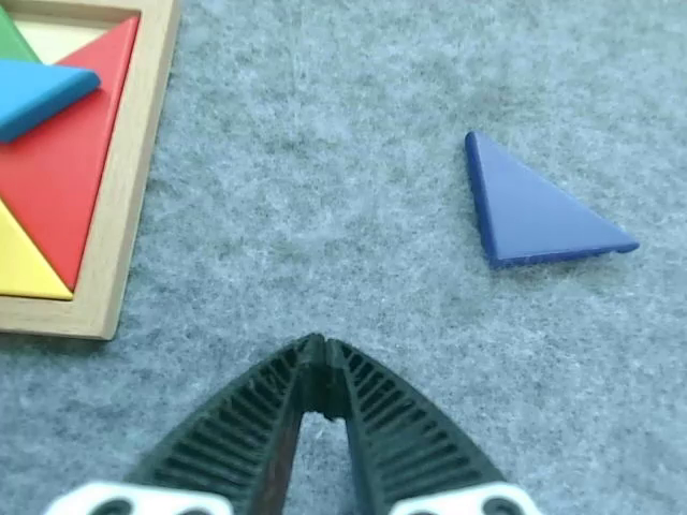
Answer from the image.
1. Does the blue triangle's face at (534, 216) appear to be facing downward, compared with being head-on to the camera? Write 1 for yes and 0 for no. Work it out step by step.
Normal (right, down, forward): x=0.00, y=-0.29, z=-0.96
Result: 0
